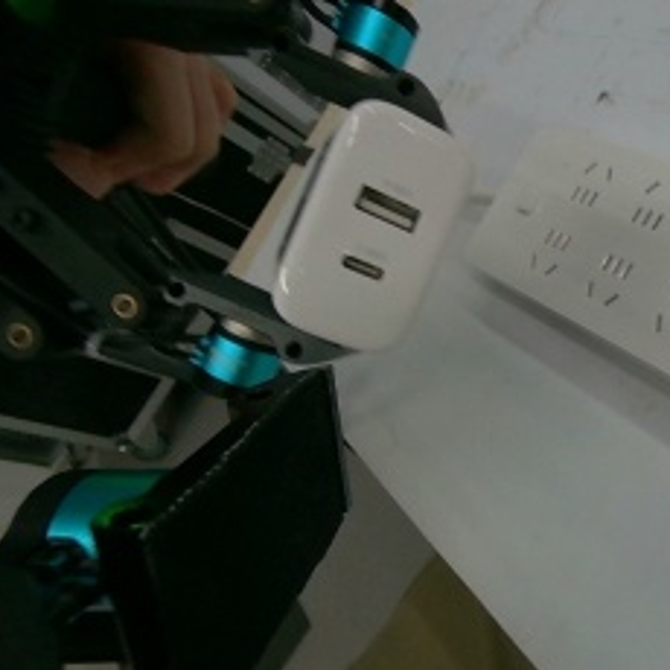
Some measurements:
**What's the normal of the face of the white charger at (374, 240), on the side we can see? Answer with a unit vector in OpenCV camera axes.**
x=-0.01, y=0.18, z=-0.98

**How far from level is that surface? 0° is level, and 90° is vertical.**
65 degrees

